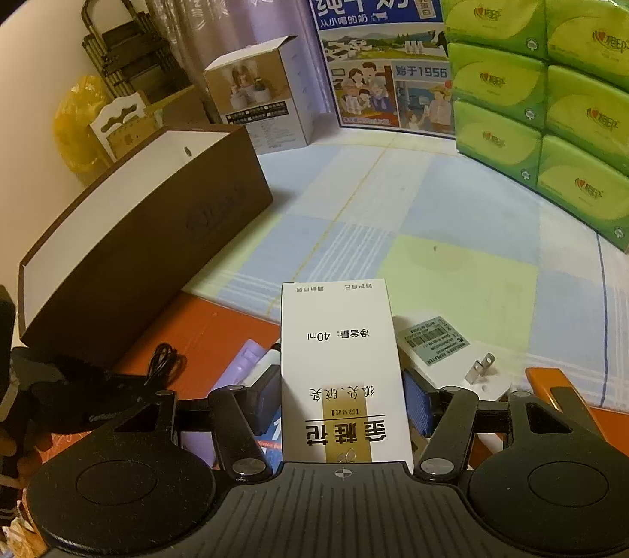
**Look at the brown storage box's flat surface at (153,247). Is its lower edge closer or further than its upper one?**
Further

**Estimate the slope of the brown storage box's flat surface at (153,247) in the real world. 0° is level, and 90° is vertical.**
88 degrees

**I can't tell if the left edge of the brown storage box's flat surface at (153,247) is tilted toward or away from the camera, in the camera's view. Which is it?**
Toward the camera

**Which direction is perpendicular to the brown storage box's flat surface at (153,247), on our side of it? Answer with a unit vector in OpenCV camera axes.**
(0.74, 0.38, -0.55)

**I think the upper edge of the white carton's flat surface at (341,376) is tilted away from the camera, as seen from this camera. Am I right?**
Yes

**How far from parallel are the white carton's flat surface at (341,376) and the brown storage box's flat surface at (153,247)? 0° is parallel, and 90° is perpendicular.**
79 degrees

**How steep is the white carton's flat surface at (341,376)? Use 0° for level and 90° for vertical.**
14 degrees

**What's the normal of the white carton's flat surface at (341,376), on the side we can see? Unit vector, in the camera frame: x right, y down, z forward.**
(-0.04, -0.59, -0.81)

